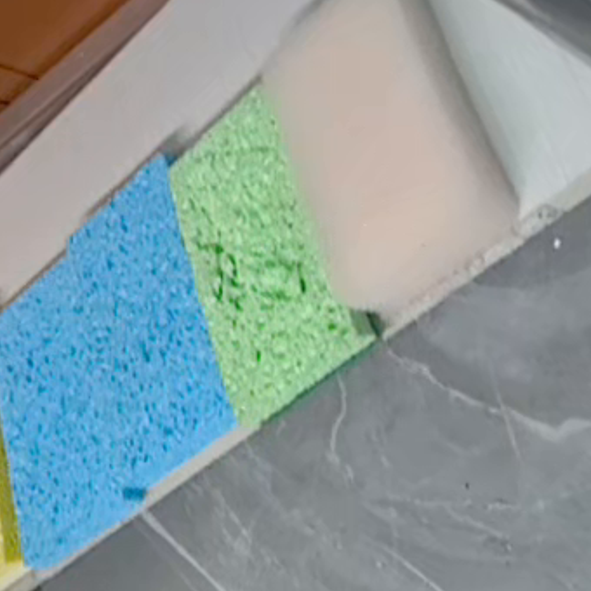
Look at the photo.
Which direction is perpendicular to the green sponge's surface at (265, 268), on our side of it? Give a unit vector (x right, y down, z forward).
[-0.68, -0.11, -0.73]
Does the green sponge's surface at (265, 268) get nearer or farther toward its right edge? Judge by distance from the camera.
nearer
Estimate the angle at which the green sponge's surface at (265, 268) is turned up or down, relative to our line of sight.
up by 10 deg
